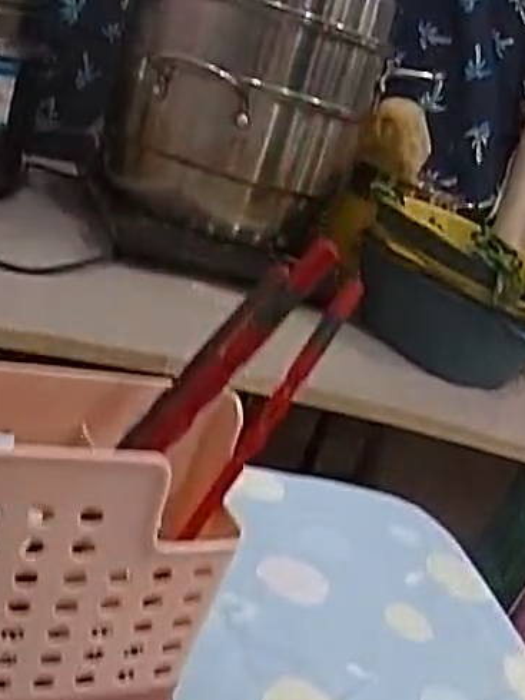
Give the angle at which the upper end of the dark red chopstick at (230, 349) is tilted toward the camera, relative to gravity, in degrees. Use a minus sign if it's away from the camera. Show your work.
Ends: upper (329, 241); lower (130, 457)
Axis, lower to upper (right, down, forward): [0.68, -0.73, -0.11]
Up: [0.32, -0.89, -0.33]
Result: -11
